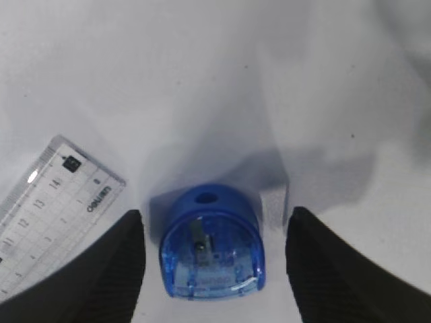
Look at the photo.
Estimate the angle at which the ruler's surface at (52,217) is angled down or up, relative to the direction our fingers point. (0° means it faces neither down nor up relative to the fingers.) 5 degrees up
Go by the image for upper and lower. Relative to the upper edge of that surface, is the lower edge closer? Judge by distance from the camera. no
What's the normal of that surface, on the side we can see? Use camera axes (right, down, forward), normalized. (0.00, 0.37, -0.93)
